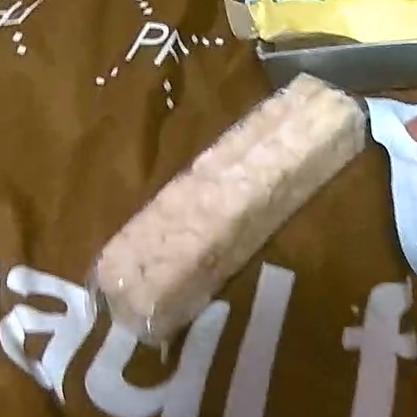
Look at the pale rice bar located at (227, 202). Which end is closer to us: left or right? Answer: Left
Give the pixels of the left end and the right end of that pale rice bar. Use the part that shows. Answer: (114, 322) and (350, 92)
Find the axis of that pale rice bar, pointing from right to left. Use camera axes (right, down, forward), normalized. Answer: x=-0.66, y=0.63, z=-0.41
